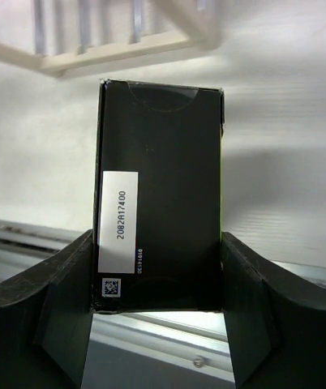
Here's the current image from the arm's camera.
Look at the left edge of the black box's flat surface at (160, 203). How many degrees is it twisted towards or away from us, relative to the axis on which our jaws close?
Towards by 5 degrees.
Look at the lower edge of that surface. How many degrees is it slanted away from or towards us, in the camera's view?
Towards by 5 degrees.
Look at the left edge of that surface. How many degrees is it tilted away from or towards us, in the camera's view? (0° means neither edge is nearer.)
Towards by 6 degrees.
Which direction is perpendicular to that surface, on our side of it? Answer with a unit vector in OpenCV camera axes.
[0.11, -0.11, -0.99]
